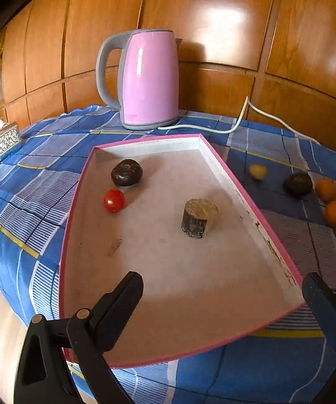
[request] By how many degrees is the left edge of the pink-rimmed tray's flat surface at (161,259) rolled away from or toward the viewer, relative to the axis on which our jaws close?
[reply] Toward by 8 degrees
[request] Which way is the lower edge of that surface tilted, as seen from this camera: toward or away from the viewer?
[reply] Toward
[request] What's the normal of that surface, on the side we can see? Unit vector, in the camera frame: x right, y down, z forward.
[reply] [-0.05, -0.74, -0.67]
